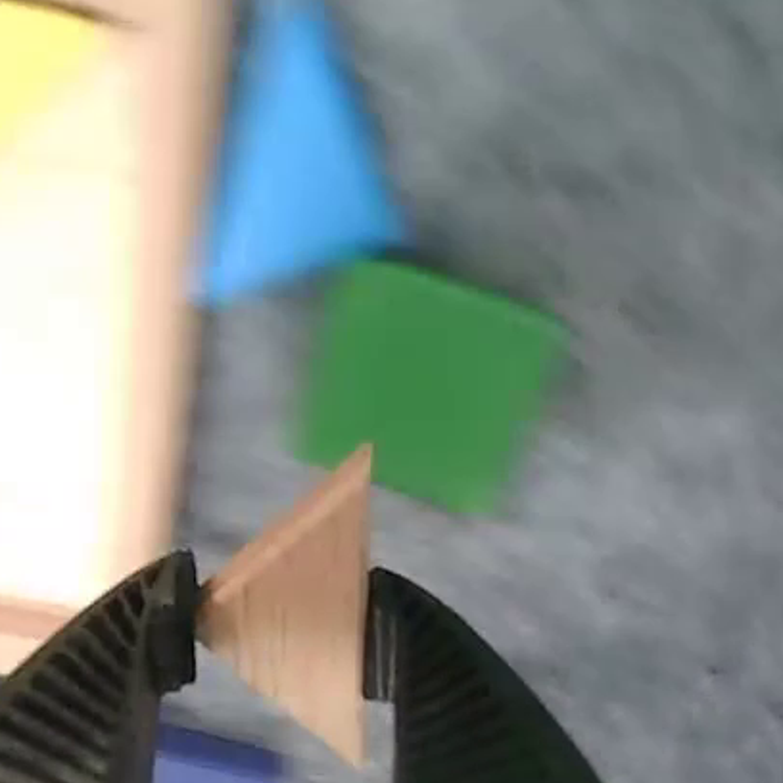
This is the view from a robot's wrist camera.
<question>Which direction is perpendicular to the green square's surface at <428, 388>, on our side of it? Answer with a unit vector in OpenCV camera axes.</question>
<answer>(0.05, 0.38, -0.92)</answer>
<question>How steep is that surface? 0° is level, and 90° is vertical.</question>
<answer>3°</answer>
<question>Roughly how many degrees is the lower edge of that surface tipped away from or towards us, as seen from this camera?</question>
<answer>22° away from us</answer>
